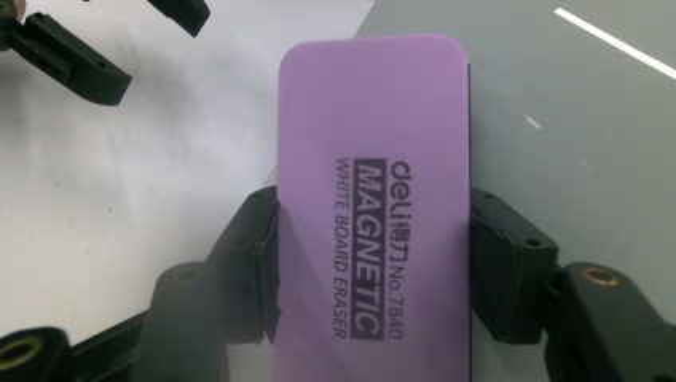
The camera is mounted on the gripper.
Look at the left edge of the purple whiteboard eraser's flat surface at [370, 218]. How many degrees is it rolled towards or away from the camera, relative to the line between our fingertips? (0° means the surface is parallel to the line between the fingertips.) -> Away by 9 deg
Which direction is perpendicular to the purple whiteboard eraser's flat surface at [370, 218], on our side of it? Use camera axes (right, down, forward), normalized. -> x=-0.15, y=-0.03, z=-0.99
